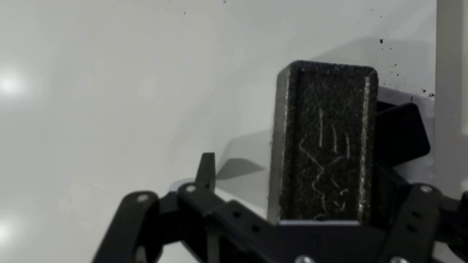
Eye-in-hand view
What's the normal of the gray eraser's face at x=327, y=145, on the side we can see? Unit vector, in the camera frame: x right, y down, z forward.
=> (0.06, -0.03, -1.00)
